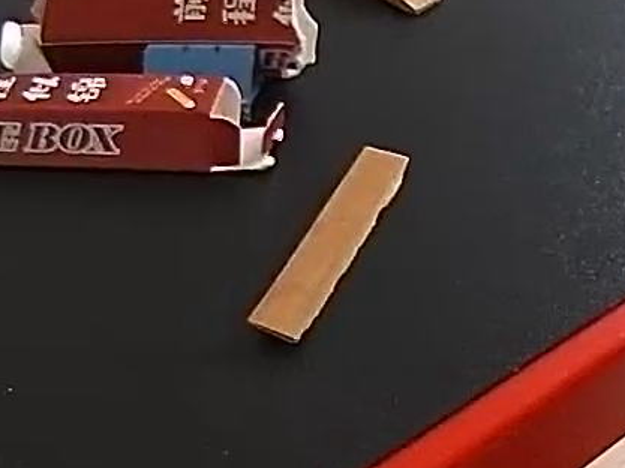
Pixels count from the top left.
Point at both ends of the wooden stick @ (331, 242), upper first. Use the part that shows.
(392, 149) and (272, 337)

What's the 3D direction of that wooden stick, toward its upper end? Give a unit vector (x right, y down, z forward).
x=0.44, y=-0.66, z=0.60

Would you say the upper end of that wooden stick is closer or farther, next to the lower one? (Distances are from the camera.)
farther

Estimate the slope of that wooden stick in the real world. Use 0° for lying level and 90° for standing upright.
1°

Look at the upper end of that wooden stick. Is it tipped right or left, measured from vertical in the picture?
right

